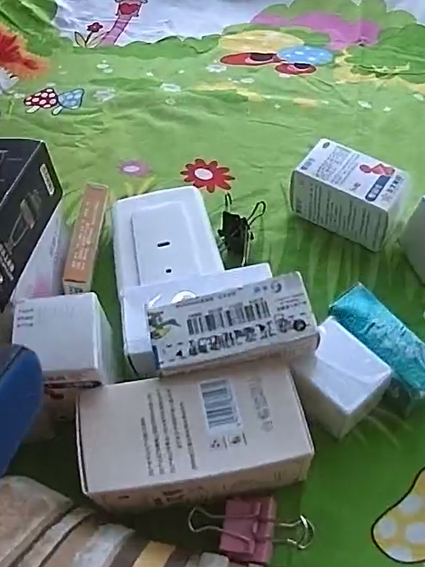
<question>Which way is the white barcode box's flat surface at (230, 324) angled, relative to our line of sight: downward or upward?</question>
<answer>up</answer>
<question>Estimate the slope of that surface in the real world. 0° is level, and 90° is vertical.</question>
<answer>8°</answer>
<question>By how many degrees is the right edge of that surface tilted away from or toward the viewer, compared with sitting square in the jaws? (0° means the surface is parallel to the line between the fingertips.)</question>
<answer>toward by 4°</answer>
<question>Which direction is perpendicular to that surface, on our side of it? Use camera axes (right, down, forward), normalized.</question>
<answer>(-0.14, -0.47, -0.87)</answer>
